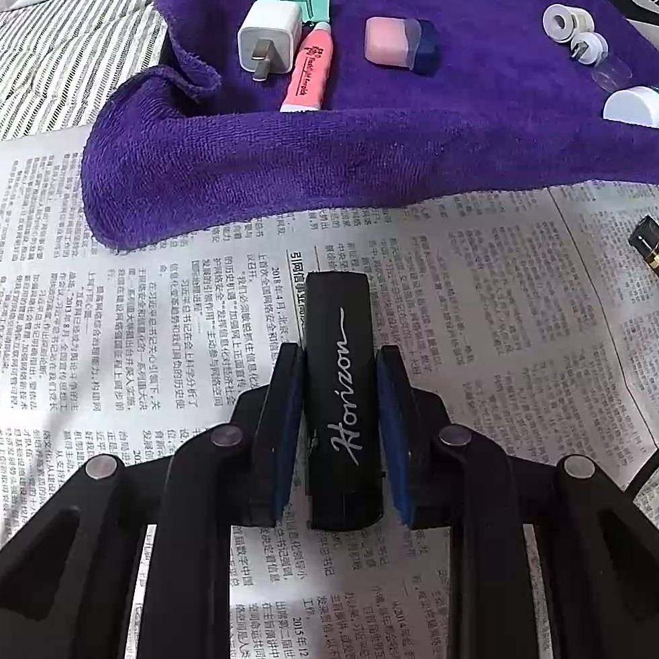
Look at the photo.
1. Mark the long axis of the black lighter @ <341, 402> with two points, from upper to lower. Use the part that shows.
<332, 271> and <350, 531>
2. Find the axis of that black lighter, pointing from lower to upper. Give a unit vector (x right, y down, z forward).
x=-0.06, y=-0.93, z=0.36
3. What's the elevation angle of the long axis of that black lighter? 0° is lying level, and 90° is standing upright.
3 deg.
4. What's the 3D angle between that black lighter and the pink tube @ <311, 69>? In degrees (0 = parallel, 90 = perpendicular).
11 deg.
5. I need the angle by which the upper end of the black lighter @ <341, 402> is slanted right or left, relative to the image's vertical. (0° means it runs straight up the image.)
Left by 4 deg.
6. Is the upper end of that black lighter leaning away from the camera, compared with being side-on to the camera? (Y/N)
Y
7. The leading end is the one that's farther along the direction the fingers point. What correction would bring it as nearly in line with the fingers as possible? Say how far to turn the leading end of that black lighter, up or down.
Turn it down by 43 deg.
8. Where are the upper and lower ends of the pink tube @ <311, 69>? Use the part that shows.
<325, 23> and <298, 115>
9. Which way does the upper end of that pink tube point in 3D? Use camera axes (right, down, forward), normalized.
x=0.12, y=-0.94, z=0.31
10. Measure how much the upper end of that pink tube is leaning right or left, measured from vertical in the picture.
Right by 16 deg.
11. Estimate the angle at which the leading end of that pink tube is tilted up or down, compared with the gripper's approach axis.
Up by 46 deg.
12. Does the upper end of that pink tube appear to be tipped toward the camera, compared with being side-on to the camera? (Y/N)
N
